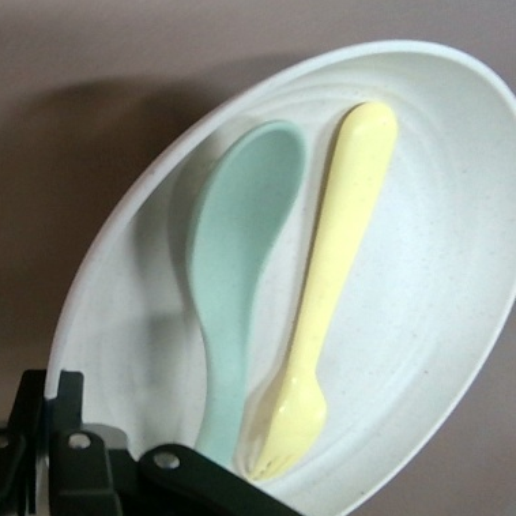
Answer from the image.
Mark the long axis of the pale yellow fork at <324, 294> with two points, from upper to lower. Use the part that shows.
<371, 102> and <274, 488>
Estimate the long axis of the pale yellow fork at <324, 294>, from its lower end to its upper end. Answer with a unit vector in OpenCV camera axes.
[0.20, -0.94, -0.27]
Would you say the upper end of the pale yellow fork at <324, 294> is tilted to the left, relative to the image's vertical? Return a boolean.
False
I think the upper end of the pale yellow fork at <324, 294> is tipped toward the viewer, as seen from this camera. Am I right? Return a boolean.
True
